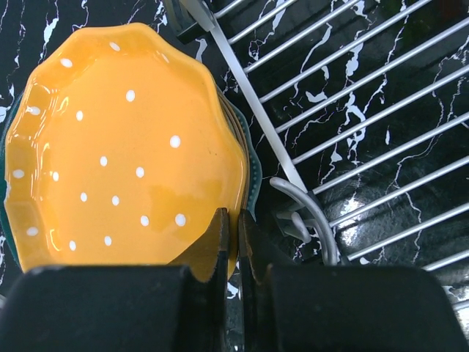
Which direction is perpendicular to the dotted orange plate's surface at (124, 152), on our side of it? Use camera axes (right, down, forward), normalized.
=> x=-0.39, y=0.08, z=-0.92
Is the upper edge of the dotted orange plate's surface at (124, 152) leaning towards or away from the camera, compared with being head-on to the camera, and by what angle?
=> 2° towards the camera
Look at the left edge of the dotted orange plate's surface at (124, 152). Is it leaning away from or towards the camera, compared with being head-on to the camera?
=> away from the camera
